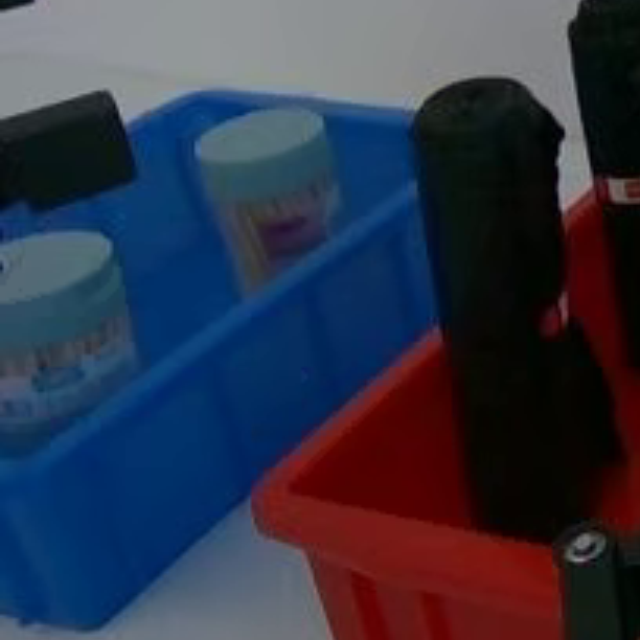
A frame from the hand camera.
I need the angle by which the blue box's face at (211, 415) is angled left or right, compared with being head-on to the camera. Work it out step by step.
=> Normal (right, down, forward): (0.75, 0.26, -0.61)
Result: 49° right
